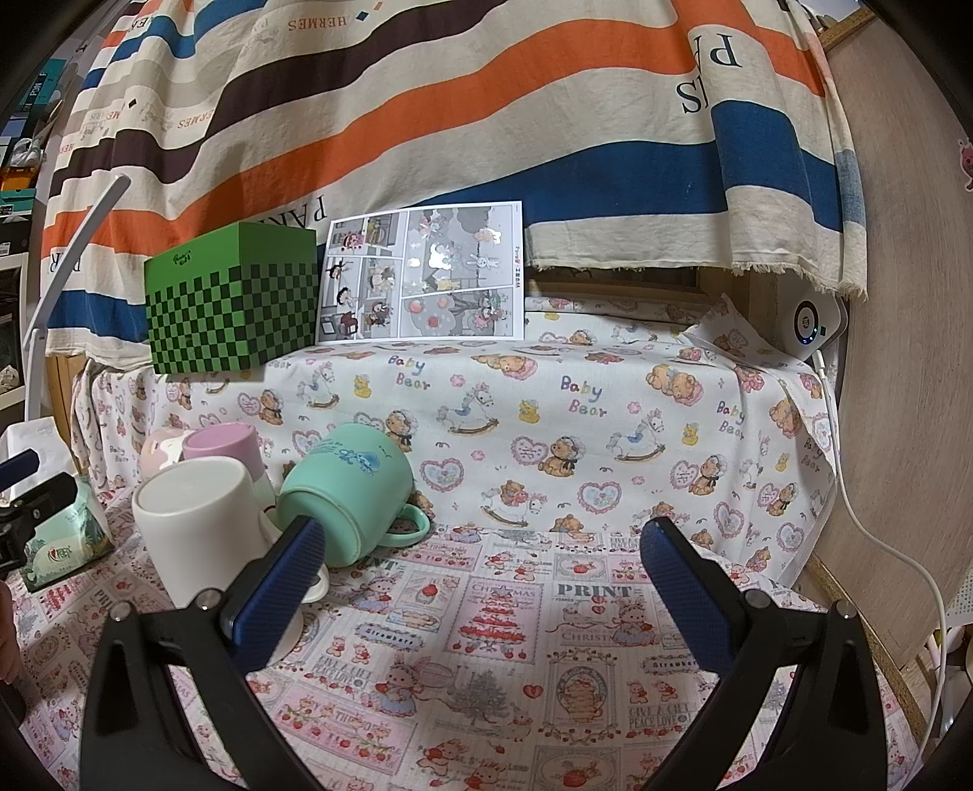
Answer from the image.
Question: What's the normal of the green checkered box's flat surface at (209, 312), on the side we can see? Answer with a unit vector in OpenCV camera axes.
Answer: x=-0.11, y=0.31, z=-0.94

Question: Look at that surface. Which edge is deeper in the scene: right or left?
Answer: The left edge

